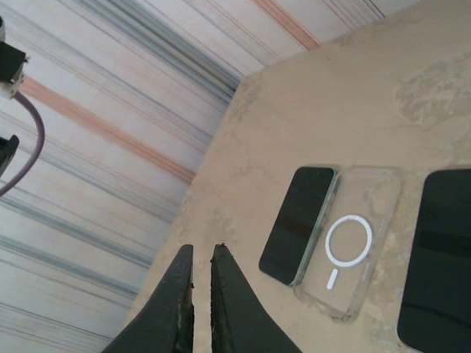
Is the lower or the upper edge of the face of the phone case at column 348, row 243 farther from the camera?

The upper edge.

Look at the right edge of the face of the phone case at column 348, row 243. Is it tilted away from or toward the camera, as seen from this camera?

Toward the camera.

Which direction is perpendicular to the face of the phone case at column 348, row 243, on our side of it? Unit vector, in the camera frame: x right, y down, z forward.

[-0.76, -0.46, -0.47]

